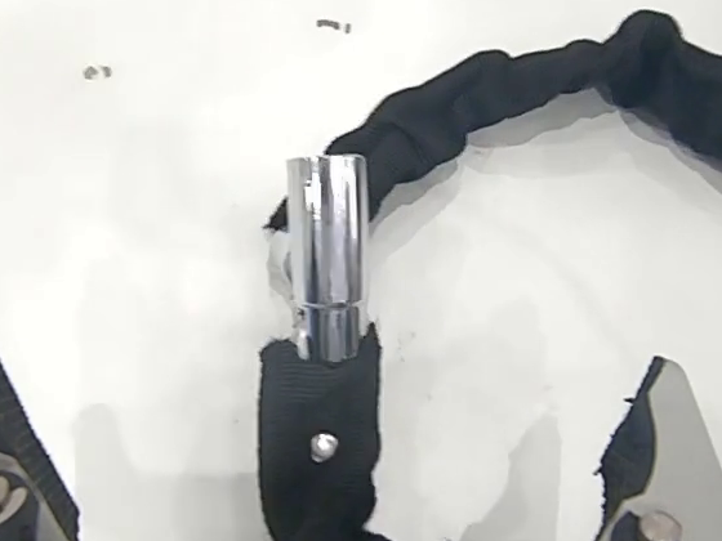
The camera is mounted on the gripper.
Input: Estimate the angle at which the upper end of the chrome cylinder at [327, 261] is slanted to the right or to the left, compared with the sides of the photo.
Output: Left by 3°.
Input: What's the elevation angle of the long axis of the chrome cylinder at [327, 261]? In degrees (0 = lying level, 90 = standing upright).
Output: 36°.
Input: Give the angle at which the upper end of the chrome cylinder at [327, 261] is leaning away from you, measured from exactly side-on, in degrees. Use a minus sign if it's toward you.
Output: -11
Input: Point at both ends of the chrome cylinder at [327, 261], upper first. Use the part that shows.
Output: [322, 157] and [333, 362]
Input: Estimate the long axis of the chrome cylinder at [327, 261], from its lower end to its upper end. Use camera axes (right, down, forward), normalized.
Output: x=-0.04, y=-0.98, z=-0.20
